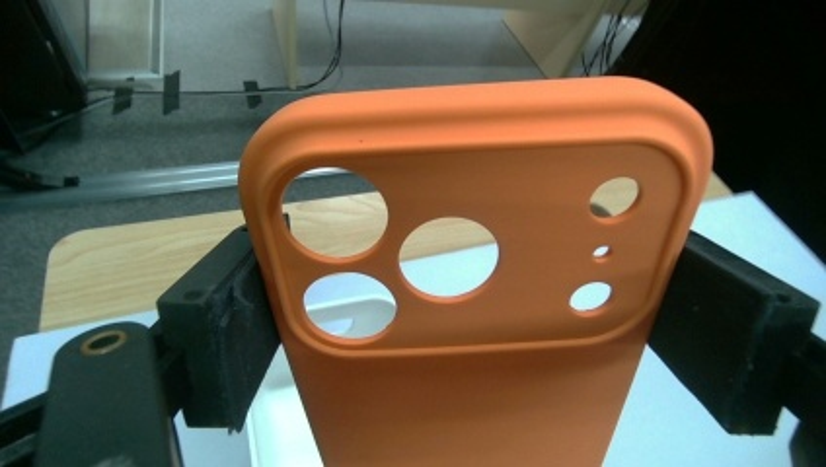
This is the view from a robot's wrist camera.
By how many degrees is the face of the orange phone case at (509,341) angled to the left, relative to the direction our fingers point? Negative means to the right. -1
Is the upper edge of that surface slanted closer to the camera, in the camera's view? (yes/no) yes
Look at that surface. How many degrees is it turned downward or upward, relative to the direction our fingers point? down by 11°
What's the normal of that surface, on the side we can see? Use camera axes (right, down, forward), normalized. [0.01, 0.47, -0.88]
